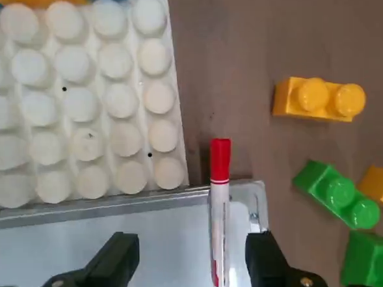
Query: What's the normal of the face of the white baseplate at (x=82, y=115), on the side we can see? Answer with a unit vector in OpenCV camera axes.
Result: x=0.02, y=0.07, z=-1.00
